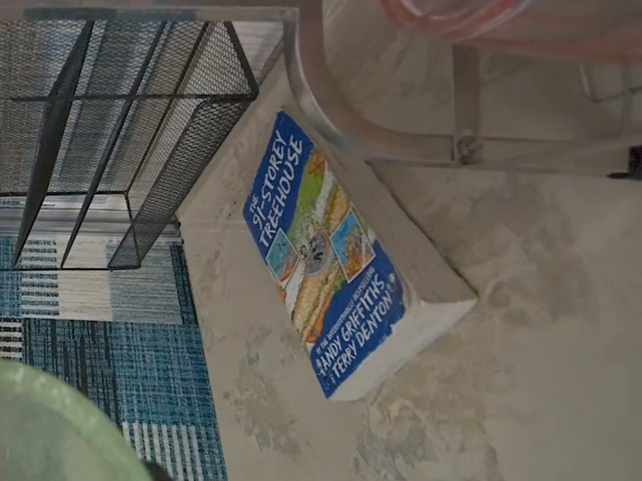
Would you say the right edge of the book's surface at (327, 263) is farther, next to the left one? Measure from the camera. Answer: No
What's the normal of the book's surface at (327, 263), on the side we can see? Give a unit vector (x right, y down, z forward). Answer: [-0.87, 0.04, -0.49]
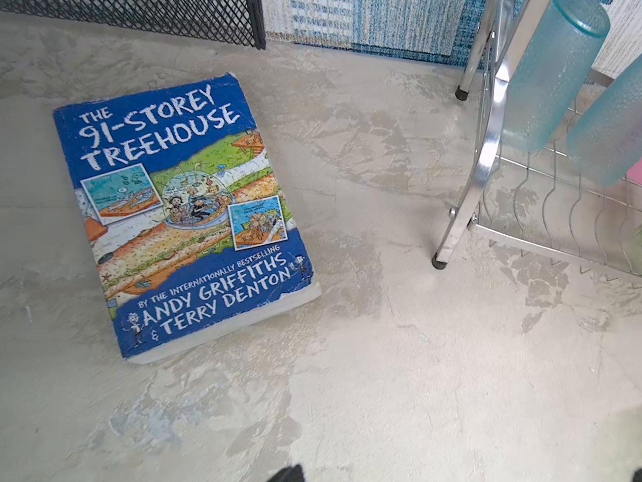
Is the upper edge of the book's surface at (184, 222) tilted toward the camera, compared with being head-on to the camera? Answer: No
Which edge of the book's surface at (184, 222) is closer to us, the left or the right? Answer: Right
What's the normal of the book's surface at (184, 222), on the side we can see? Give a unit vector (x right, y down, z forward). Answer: [-0.12, -0.44, -0.89]
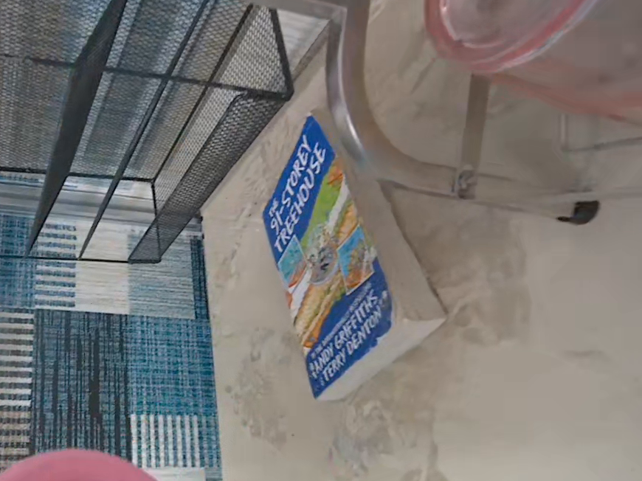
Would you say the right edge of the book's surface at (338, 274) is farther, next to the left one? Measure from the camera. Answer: No
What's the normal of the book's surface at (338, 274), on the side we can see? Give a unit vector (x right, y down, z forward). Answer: [-0.86, -0.04, -0.50]
